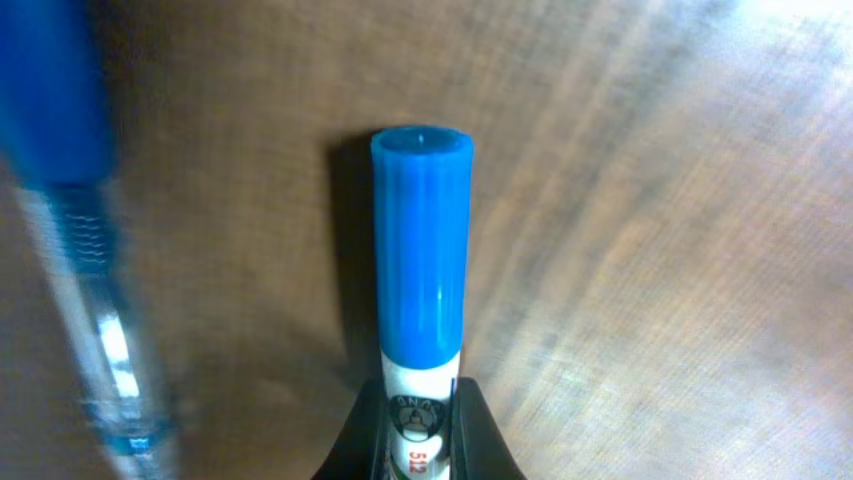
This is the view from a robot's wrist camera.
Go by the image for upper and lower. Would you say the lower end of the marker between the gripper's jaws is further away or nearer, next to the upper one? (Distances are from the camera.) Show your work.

Ends: lower (425, 479); upper (423, 127)
Axis, upper to lower (right, down, forward): (0.00, 0.90, 0.43)
Result: further away

